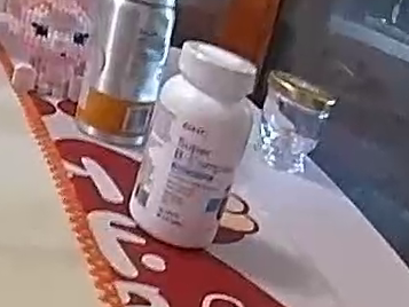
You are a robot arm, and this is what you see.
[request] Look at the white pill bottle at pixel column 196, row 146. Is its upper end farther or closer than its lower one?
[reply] Closer.
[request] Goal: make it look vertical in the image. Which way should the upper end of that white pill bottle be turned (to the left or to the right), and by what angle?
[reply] Turn it 14 deg left.
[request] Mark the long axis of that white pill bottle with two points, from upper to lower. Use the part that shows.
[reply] column 218, row 47 and column 170, row 244
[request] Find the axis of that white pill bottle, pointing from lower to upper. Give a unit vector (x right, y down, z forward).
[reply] (0.28, -0.94, -0.22)
